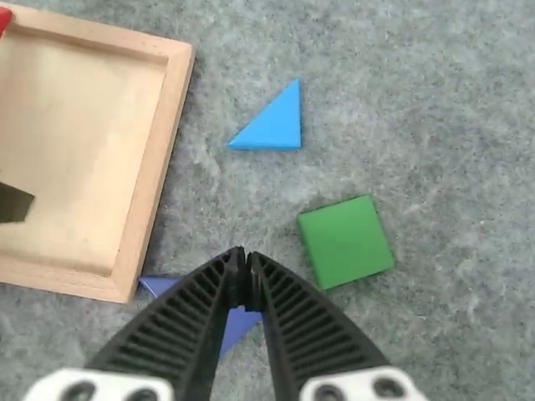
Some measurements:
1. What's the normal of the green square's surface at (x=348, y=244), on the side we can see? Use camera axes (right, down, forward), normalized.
x=0.04, y=-0.18, z=-0.98
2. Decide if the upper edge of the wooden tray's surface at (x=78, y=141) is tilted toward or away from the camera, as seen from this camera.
Away.
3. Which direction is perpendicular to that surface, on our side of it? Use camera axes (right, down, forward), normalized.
x=0.06, y=-0.15, z=-0.99
